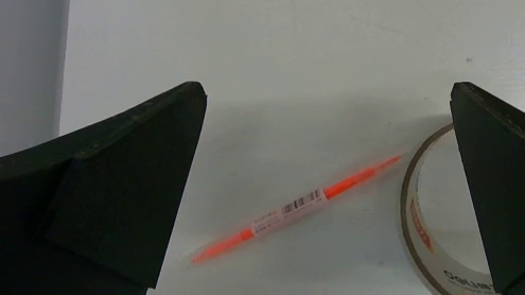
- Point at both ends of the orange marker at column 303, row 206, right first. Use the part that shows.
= column 402, row 156 and column 191, row 262
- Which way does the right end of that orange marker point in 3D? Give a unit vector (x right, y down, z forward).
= (0.80, -0.42, -0.43)
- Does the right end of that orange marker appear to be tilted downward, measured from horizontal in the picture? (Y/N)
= N
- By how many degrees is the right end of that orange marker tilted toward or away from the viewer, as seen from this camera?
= 25 deg toward
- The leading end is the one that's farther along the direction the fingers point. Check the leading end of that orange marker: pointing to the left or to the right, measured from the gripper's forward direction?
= right
